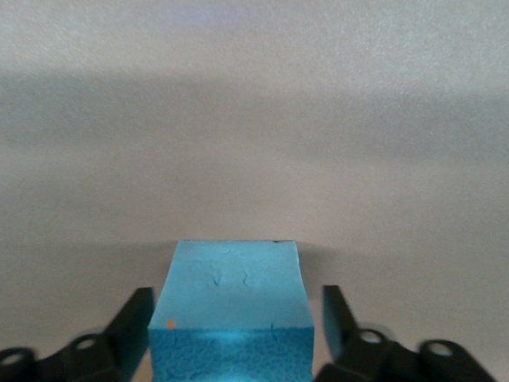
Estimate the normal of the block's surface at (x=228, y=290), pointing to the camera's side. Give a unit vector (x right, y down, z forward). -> (0.05, -0.94, -0.34)
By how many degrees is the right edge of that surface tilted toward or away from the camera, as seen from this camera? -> 1 degree away
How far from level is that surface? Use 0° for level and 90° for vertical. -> 88 degrees
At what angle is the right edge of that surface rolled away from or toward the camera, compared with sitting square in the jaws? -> 4 degrees away
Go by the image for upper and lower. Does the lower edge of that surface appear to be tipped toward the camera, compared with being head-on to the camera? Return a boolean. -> true
